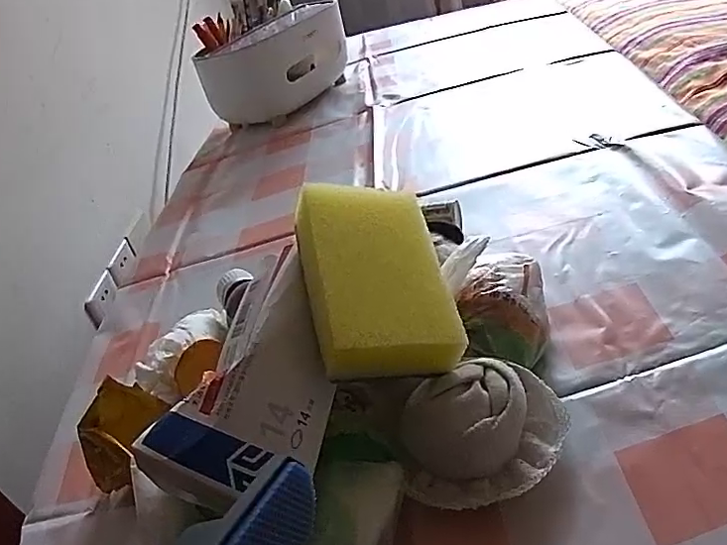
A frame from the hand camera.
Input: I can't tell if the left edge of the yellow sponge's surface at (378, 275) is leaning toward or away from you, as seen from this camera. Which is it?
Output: Toward me.
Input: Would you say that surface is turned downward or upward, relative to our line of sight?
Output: Upward.
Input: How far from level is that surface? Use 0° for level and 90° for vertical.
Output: 38°.
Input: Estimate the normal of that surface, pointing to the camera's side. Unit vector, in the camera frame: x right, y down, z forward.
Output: (0.27, -0.61, -0.75)
